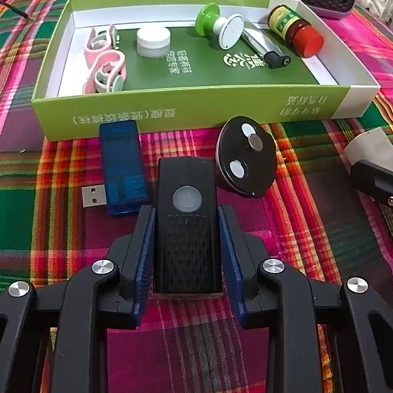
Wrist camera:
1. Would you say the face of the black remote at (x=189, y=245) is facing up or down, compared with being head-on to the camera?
up
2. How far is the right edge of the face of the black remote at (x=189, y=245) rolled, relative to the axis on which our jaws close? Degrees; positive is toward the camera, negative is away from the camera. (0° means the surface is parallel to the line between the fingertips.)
-4
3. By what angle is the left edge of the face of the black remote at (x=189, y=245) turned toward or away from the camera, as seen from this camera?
6 deg toward
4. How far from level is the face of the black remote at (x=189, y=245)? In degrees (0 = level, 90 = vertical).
2 deg
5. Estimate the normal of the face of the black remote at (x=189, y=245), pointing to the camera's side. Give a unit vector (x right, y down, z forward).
(0.11, -0.42, -0.90)
